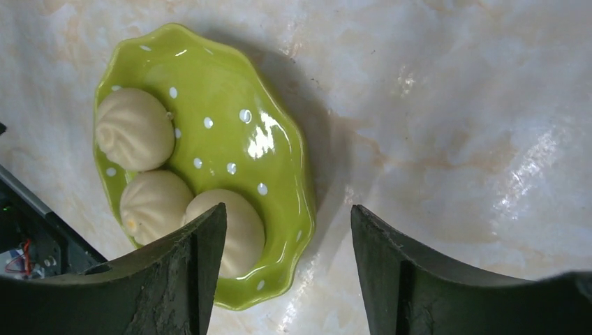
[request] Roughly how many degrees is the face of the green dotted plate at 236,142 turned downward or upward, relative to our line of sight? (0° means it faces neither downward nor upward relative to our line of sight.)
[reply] Downward by 15°
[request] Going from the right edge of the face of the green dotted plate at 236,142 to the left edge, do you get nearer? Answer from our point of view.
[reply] No
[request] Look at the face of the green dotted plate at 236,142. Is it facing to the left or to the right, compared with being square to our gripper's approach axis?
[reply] To the left
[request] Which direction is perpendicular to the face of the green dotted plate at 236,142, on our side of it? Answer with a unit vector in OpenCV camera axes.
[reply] x=-0.47, y=0.27, z=-0.84
